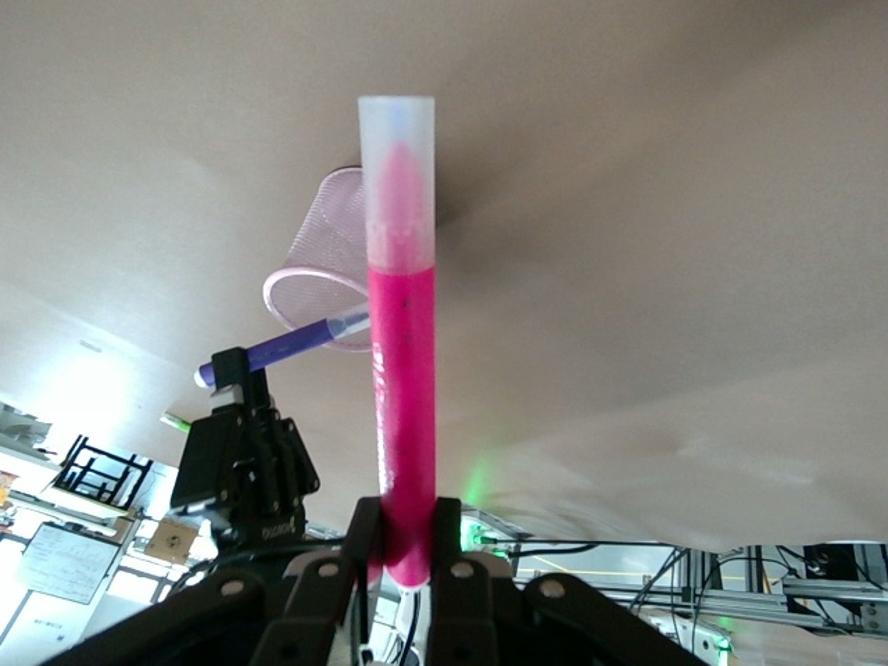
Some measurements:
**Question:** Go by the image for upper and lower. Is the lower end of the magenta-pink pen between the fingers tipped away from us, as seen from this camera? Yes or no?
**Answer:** yes

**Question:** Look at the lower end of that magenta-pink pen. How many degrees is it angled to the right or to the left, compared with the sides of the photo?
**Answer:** right by 1 degree

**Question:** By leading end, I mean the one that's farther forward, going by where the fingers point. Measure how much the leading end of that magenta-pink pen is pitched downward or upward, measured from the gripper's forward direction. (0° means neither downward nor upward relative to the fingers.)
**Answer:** down by 73 degrees

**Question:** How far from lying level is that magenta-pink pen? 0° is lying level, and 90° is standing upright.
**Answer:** 33 degrees

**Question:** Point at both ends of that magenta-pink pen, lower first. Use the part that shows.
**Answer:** (409, 587) and (397, 97)

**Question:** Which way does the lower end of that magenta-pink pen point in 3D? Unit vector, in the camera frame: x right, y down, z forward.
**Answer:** x=-0.01, y=0.92, z=0.40

